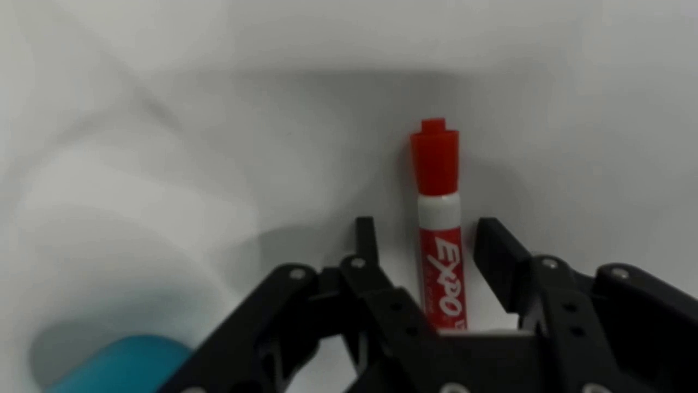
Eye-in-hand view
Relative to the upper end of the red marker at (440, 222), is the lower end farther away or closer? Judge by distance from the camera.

Farther away.

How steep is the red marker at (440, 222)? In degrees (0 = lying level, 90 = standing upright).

0°.

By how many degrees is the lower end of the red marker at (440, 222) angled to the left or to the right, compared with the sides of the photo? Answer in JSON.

{"direction": "right", "degrees": 3}

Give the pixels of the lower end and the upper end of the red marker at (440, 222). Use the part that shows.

(445, 330) and (435, 118)

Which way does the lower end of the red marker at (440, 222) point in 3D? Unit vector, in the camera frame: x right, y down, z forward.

(0.09, 0.97, 0.21)

